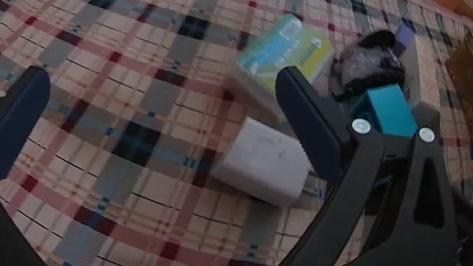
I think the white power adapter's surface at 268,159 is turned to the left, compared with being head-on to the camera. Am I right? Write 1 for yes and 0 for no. 0
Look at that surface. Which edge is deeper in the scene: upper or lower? The upper edge.
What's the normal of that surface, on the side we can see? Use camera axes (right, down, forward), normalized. (0.27, -0.36, -0.89)
